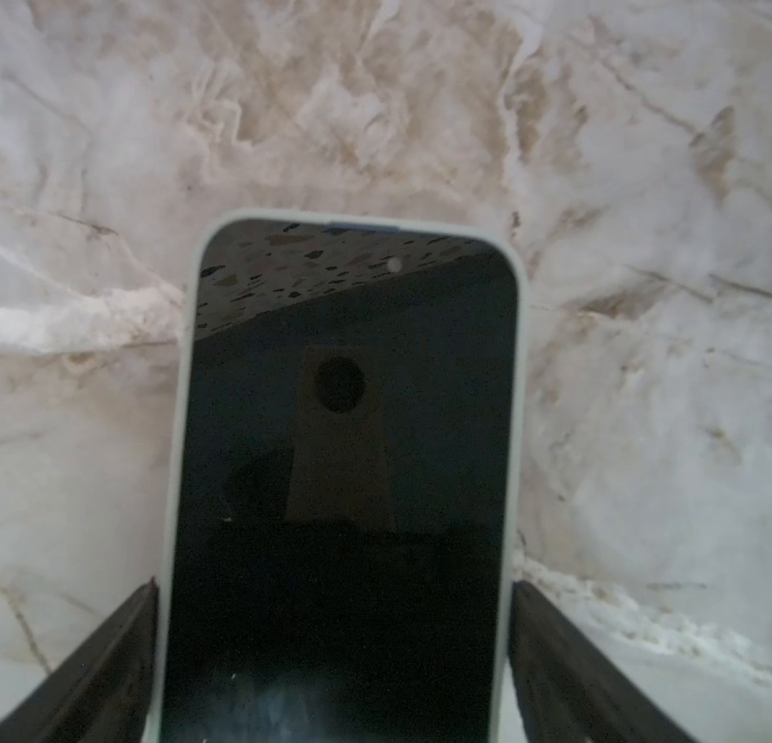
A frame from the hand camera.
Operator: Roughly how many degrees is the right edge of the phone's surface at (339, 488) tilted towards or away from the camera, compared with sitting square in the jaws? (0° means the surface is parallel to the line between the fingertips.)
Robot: 1° away
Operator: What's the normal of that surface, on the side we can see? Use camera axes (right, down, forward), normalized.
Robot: (0.14, -0.05, -0.99)
